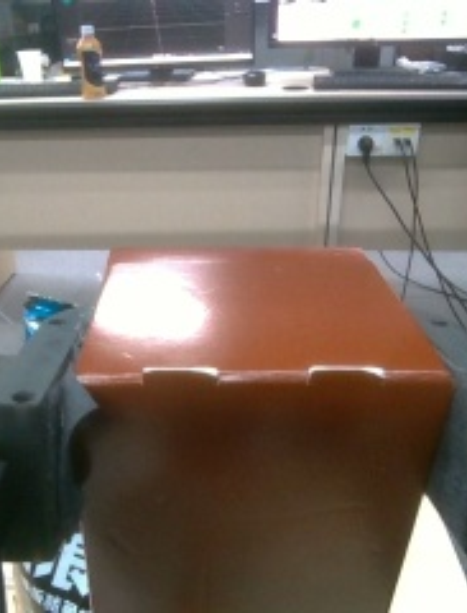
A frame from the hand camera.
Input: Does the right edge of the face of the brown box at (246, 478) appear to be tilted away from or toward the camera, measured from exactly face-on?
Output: Away
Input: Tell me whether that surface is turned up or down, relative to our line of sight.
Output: Down
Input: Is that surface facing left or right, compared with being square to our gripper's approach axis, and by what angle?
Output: Right by 2 degrees
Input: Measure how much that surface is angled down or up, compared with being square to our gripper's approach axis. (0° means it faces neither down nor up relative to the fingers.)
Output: Down by 9 degrees
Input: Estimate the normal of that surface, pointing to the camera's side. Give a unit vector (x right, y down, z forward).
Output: (0.10, 0.46, -0.88)
